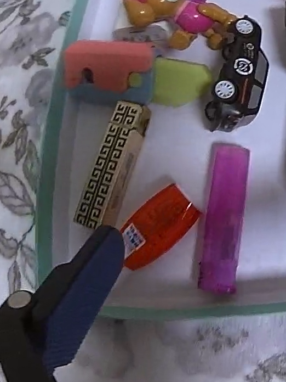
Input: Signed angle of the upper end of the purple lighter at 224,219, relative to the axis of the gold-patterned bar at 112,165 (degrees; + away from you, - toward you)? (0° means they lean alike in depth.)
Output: 3
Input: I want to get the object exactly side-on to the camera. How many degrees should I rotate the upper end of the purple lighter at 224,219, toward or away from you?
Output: Turn it toward me by 8°
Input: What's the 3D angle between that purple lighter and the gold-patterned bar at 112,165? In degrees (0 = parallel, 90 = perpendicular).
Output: 8°
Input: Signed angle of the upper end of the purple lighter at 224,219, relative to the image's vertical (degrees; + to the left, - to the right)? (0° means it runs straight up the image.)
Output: -7
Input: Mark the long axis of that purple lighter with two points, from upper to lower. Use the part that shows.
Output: 234,145 and 215,293
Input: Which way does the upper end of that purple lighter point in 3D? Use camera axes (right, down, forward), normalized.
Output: [0.20, -0.96, 0.17]
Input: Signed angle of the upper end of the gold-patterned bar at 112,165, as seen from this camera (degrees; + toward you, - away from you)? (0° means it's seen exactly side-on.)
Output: -7
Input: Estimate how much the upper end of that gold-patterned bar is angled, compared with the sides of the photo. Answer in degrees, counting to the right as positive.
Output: 19
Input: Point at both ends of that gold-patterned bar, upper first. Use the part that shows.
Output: 136,102 and 91,229
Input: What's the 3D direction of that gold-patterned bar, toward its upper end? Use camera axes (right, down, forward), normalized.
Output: [0.32, -0.94, 0.08]
